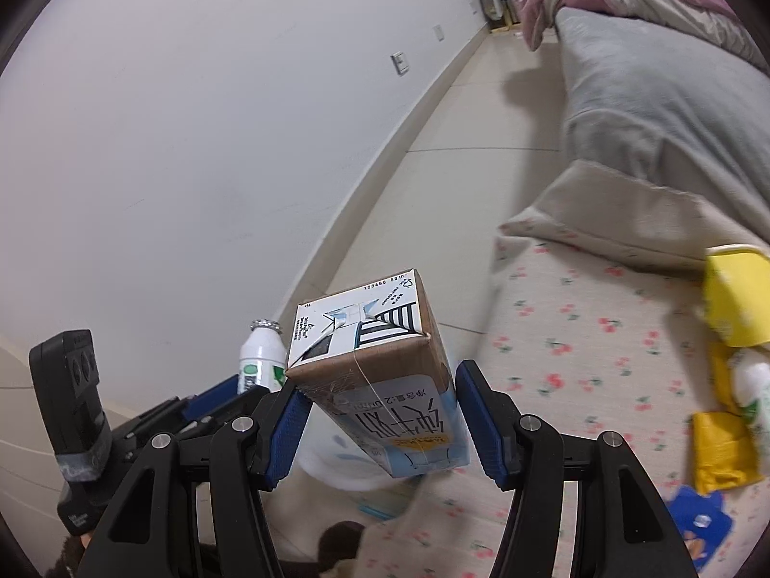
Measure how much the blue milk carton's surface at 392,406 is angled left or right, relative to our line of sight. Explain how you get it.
Normal (right, down, forward): [0.02, 0.58, -0.81]
Result: 4 deg right
